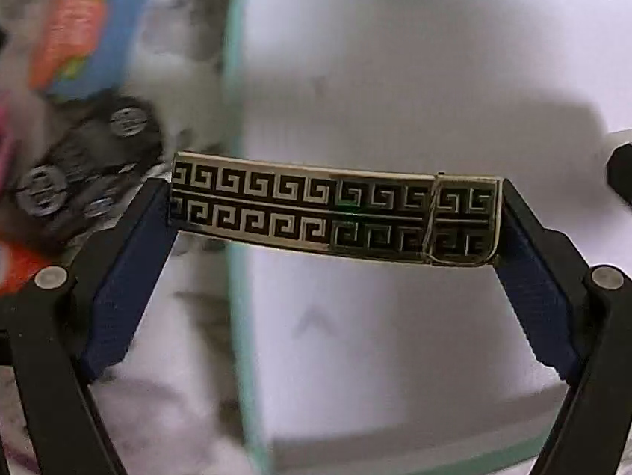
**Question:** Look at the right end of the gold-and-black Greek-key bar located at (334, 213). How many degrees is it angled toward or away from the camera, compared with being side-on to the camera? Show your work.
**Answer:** Ends: right (500, 225); left (169, 187)
Axis, left to right (right, down, forward): x=0.97, y=0.13, z=-0.19
Result: toward by 10°

